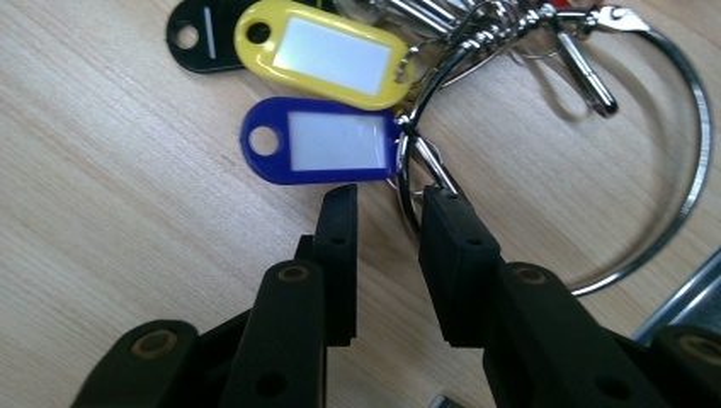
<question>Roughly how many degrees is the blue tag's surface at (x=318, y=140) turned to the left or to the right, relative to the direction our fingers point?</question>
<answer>6° right.</answer>
